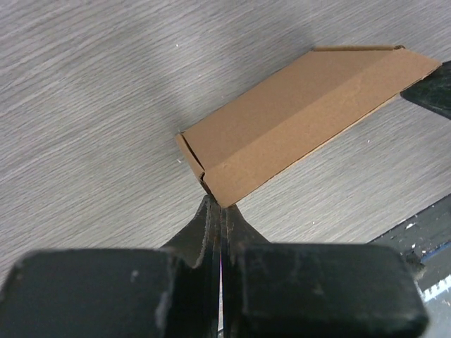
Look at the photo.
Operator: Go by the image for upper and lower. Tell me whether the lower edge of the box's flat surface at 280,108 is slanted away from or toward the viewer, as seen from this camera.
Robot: Toward
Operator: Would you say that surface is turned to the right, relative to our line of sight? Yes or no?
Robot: No
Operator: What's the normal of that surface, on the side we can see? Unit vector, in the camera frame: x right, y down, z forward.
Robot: x=-0.46, y=-0.75, z=-0.48
